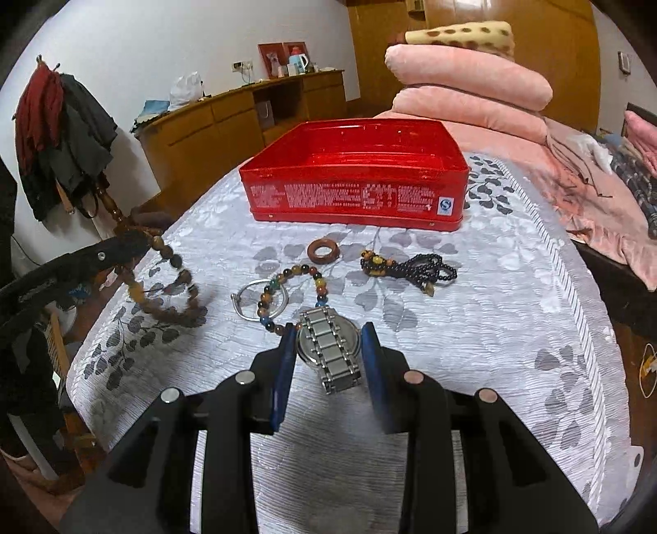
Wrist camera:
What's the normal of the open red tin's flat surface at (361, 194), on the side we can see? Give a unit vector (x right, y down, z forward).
[-0.26, 0.69, -0.68]
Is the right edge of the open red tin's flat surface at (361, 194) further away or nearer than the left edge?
Nearer.
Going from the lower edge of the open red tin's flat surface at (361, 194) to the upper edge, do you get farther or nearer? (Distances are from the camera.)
Nearer.
